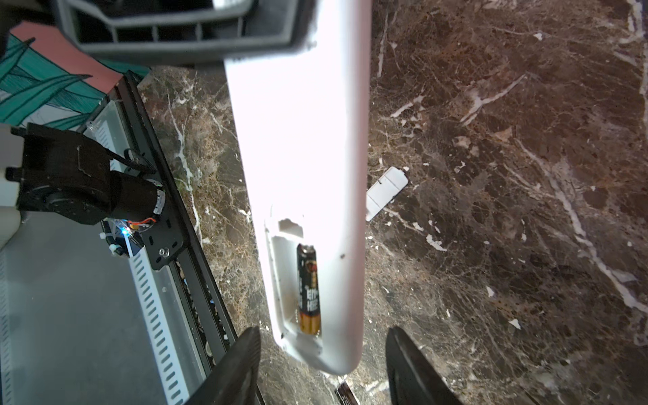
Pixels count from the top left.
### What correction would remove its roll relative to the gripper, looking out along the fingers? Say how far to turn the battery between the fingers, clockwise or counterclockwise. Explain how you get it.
Ends: upper column 306, row 243; lower column 310, row 335
Axis, lower to upper (right, down, forward): x=-0.01, y=-0.94, z=-0.33
Fingers: x=-0.02, y=-0.42, z=0.91
Result: turn it CW by 1°

